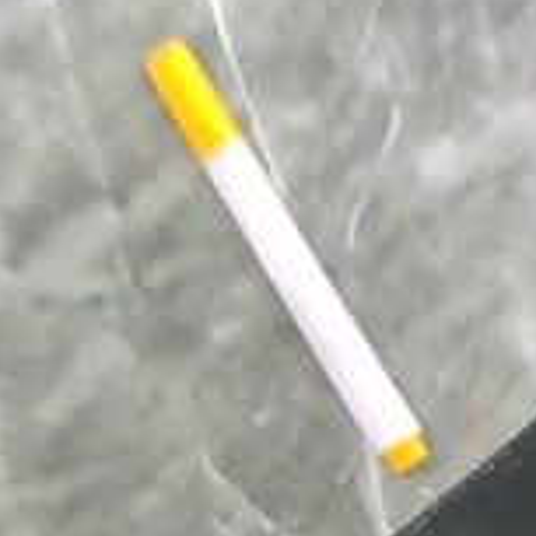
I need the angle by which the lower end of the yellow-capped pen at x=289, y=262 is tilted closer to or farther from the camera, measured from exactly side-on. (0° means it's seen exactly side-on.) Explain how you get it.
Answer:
Ends: lower x=414, y=470; upper x=160, y=45
Axis, upper to lower (right, down, forward): [0.48, 0.85, -0.21]
Result: Closer by 12°.
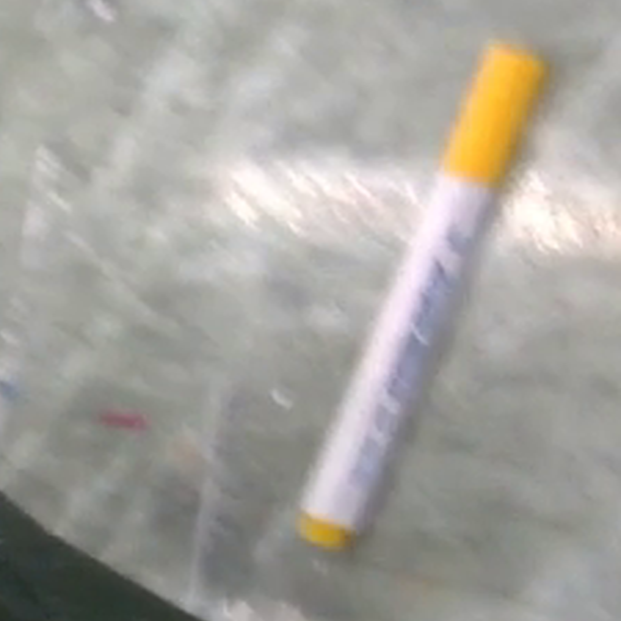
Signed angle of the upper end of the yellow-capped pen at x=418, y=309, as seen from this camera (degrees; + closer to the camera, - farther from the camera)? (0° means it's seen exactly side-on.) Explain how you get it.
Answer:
Ends: upper x=517, y=48; lower x=326, y=549
Axis, lower to upper (right, down, forward): [0.31, -0.95, -0.04]
Result: 1
